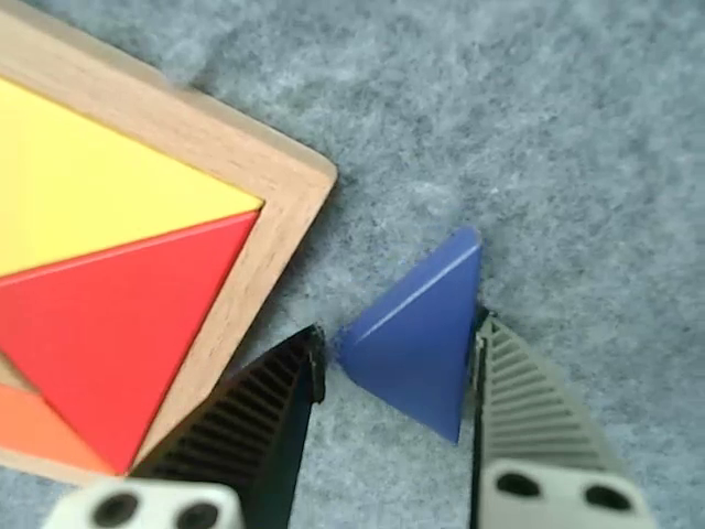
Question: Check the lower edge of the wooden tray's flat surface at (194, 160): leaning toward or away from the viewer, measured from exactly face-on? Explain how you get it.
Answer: Normal (right, down, forward): (0.02, 0.55, -0.84)
Result: Away from the viewer

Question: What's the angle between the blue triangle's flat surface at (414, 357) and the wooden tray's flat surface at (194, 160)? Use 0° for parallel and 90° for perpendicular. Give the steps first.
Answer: Normal (right, down, forward): (0.00, 0.54, -0.84)
Other normal: (0.02, 0.55, -0.84)
Result: 1 degree

